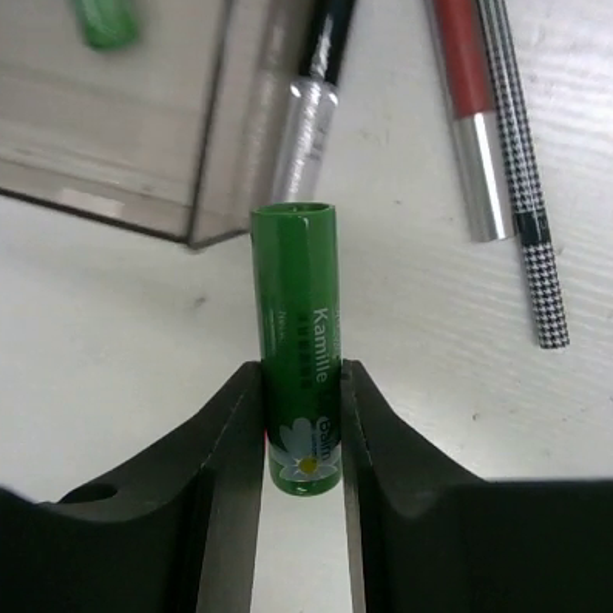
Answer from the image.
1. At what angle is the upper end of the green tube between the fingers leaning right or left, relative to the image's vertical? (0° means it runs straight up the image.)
Left by 4°
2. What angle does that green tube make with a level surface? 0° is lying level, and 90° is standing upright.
6°
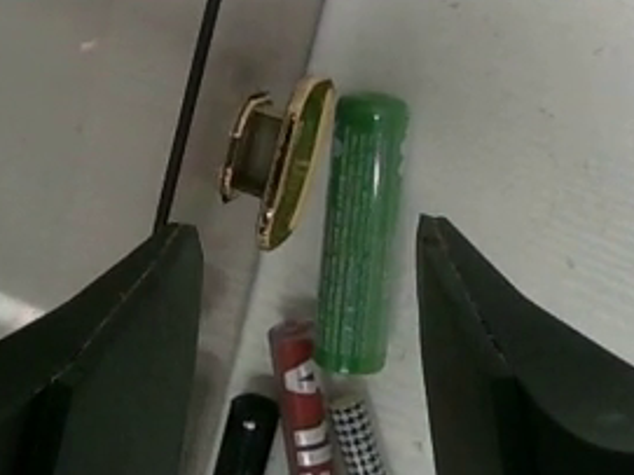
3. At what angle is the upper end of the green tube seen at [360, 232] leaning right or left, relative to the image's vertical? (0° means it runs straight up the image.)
Right by 5°
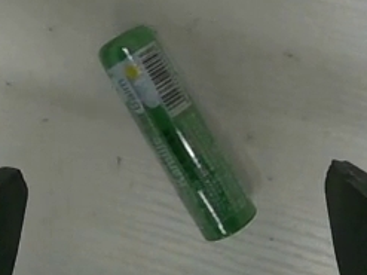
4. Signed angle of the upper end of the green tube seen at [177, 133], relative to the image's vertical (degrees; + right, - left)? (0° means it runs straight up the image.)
-31
